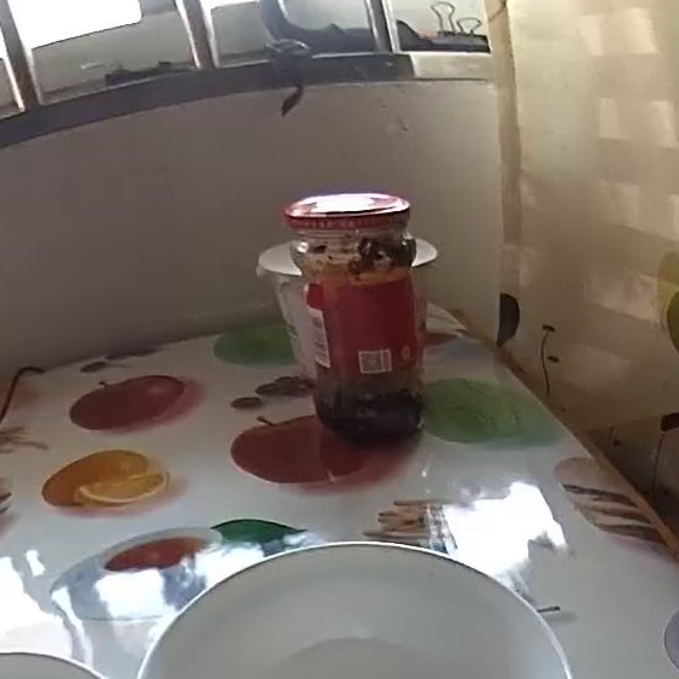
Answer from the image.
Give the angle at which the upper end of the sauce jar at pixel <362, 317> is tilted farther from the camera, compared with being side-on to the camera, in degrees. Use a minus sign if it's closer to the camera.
-18
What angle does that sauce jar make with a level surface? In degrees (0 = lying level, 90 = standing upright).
88°
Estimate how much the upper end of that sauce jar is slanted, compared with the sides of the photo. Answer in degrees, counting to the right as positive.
-5
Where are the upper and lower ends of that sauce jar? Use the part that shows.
<349, 192> and <371, 444>
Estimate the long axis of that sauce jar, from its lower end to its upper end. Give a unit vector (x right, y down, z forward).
(-0.06, -0.94, -0.33)
